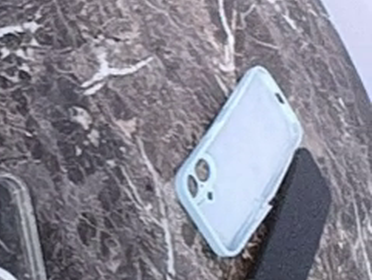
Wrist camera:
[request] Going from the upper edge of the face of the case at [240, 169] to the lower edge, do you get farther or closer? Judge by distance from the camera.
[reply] Closer
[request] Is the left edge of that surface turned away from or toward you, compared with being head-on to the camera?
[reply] Toward me
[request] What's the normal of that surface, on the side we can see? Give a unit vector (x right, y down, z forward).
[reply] (0.64, -0.23, -0.73)
